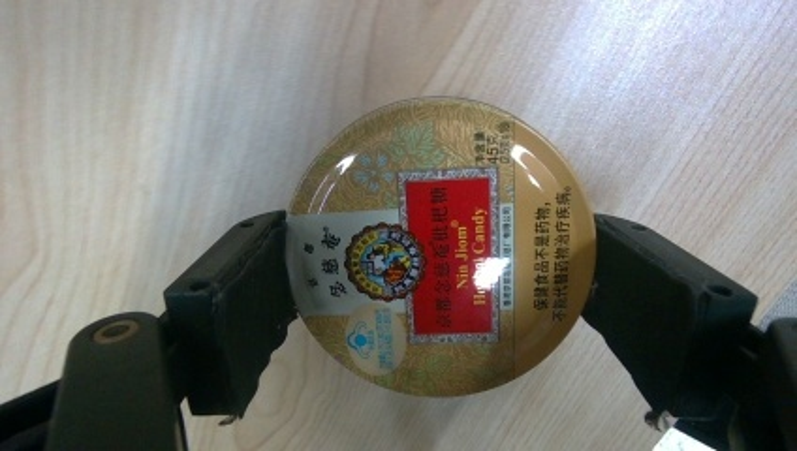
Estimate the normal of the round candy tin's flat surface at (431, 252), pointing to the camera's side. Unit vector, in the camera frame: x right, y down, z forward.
[-0.08, 0.23, -0.97]

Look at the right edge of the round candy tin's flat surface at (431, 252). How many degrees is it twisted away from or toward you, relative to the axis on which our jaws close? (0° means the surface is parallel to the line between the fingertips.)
toward me by 4°

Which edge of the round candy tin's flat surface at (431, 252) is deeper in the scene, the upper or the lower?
the lower edge

